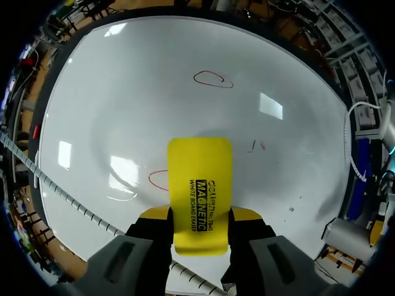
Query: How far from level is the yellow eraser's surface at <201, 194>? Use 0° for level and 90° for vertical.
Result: 5°
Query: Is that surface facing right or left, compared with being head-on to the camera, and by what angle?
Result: right by 2°
